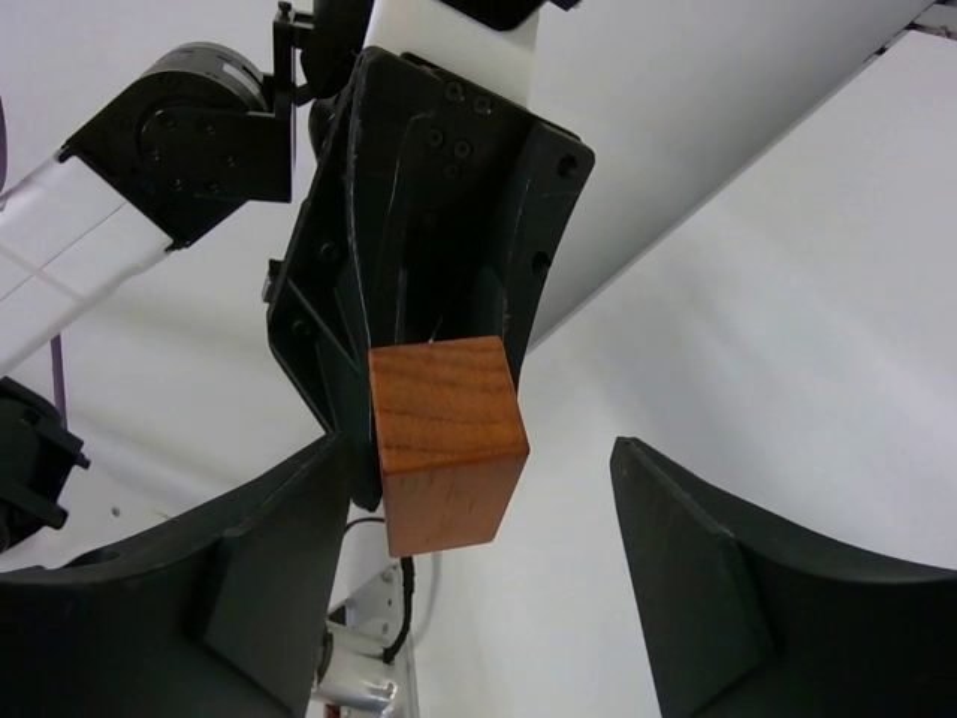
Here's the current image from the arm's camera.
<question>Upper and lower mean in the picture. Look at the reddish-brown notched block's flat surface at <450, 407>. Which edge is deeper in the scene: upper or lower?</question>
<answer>the upper edge</answer>
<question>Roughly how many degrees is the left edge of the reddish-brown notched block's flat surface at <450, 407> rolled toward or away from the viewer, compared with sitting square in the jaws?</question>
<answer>7° toward the viewer</answer>
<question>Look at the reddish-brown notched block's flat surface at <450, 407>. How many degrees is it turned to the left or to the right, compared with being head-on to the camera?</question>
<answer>5° to the right</answer>
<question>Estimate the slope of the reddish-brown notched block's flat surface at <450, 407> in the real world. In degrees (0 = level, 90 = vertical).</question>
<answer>49°</answer>
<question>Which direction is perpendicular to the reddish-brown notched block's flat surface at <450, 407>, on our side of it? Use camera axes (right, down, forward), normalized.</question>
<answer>(0.11, -0.56, -0.82)</answer>
